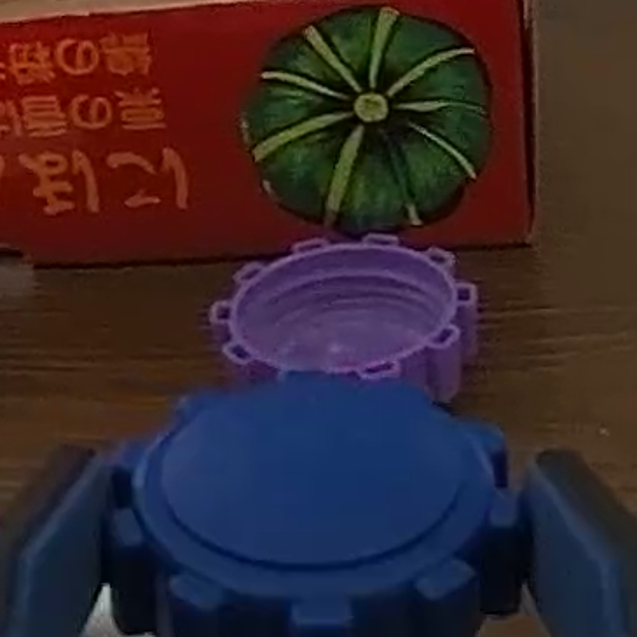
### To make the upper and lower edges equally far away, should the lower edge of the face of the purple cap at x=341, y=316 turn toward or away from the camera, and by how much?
Turn it 56 degrees away from the camera

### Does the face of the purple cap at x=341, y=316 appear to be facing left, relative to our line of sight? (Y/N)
Y

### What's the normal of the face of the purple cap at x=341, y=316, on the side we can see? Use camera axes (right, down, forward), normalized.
[-0.13, -0.83, -0.55]

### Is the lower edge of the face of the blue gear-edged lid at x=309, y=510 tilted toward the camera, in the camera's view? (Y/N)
Y

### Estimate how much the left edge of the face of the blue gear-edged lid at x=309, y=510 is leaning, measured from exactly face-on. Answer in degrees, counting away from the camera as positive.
4

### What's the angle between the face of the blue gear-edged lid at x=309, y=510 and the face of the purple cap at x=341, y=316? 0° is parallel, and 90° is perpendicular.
7 degrees

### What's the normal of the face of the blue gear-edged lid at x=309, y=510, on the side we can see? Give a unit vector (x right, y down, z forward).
[-0.05, -0.78, -0.62]

